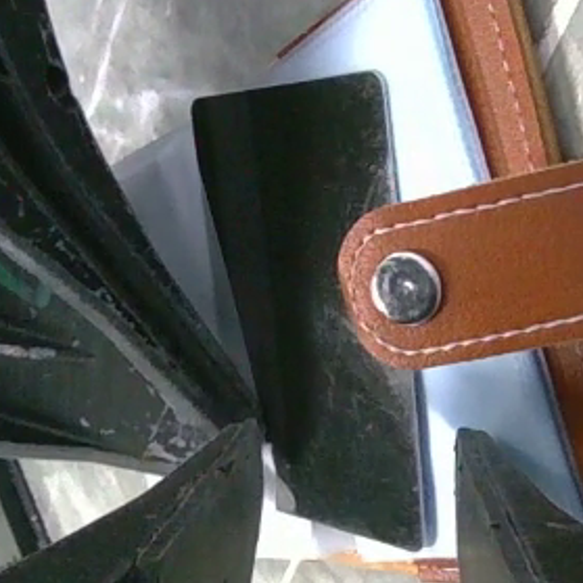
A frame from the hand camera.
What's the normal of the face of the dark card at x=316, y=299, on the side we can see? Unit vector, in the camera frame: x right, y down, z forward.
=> [-0.71, 0.17, -0.68]
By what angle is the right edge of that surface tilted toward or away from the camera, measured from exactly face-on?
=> 45° toward.
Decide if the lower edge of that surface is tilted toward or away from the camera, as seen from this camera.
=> Away.
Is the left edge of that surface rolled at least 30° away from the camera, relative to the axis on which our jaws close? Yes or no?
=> Yes.
